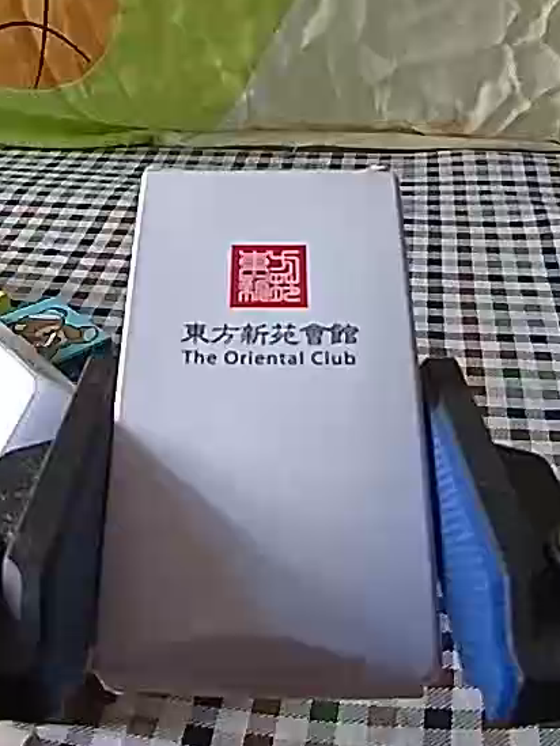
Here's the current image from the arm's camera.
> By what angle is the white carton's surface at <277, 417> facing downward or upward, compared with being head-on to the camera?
22° up
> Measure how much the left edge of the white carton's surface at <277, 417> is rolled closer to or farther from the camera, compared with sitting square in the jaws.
1° farther
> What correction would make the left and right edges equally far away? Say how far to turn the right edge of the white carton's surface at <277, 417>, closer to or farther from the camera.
0°
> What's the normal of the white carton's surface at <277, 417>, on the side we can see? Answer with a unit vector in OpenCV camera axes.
x=-0.01, y=-0.42, z=-0.91
